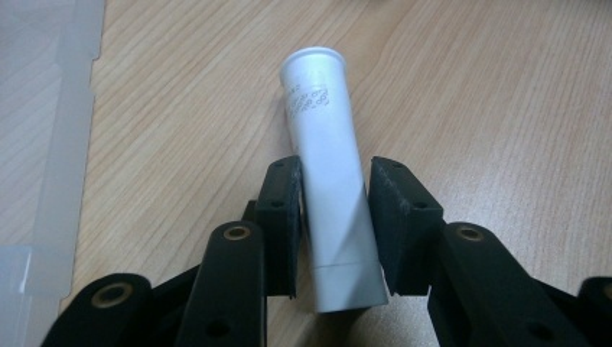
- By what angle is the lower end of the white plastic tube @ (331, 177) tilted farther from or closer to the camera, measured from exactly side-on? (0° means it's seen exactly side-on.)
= 16 deg closer to the camera.
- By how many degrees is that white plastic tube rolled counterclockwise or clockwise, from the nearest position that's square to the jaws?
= 11 deg counterclockwise.
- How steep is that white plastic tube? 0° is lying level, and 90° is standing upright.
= 10 deg.
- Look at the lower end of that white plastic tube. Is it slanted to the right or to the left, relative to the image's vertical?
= To the right.
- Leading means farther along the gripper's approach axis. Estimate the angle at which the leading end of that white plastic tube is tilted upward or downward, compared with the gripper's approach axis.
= 57 deg upward.
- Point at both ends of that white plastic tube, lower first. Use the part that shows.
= (355, 308) and (306, 48)
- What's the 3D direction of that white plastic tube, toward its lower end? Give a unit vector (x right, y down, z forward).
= [0.16, 0.95, -0.26]
